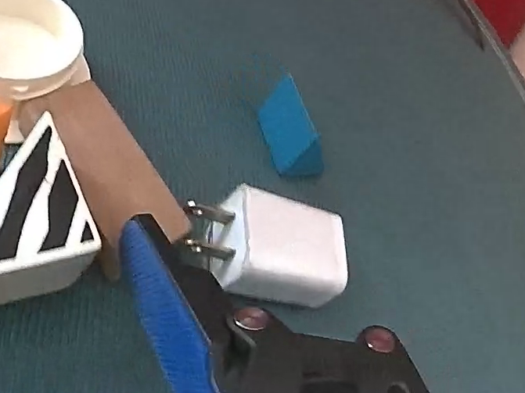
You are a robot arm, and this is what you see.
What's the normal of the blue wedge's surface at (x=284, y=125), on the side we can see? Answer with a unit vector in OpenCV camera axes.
(-0.78, 0.01, -0.63)
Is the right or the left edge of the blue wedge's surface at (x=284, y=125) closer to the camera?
the right edge
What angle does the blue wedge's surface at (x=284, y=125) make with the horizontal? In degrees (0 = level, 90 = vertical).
89°
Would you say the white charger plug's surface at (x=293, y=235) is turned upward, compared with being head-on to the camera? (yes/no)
yes
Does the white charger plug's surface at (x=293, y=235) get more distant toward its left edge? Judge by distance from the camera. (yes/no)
no
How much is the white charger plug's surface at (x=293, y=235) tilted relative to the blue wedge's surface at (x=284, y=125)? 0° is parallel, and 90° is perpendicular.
90°
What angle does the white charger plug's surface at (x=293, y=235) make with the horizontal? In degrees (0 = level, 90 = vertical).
4°
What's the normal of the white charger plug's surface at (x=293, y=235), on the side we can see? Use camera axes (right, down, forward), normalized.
(0.57, -0.41, -0.71)
